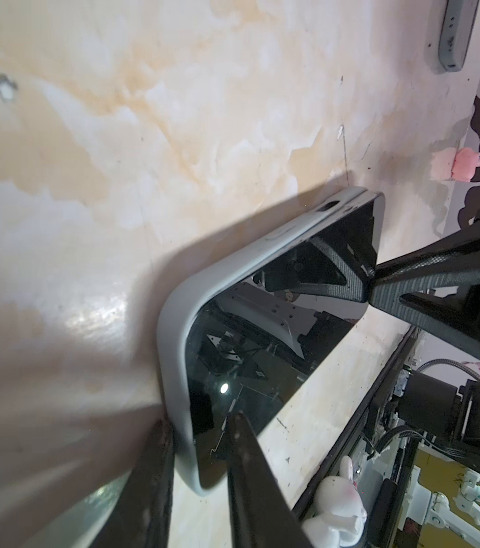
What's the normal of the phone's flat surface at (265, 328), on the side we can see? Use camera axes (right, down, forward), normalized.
x=0.78, y=0.25, z=-0.58

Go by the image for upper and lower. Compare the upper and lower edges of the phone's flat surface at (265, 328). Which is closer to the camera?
The upper edge.

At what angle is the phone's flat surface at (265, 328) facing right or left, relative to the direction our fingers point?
43° right.

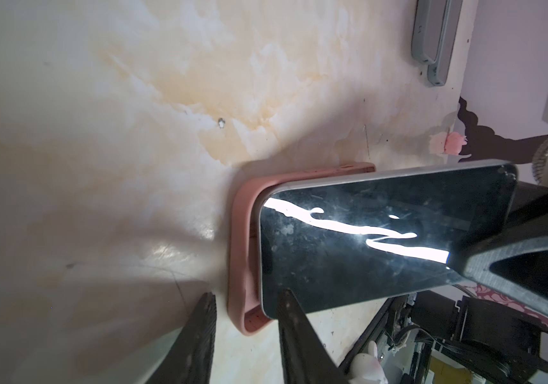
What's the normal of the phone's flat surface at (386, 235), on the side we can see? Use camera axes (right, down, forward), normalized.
x=0.30, y=0.30, z=-0.91

